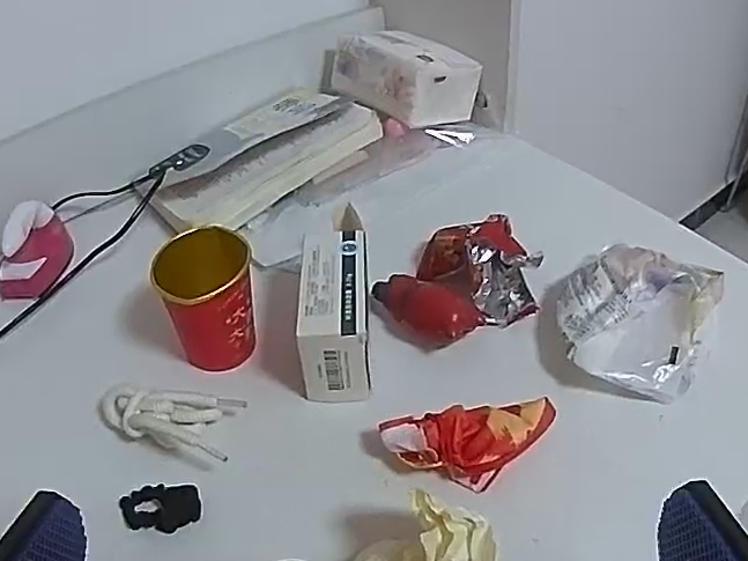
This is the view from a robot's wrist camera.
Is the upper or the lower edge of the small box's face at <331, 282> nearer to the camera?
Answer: Lower.
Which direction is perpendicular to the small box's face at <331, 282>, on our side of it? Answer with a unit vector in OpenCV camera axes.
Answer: x=-0.05, y=-0.75, z=-0.66
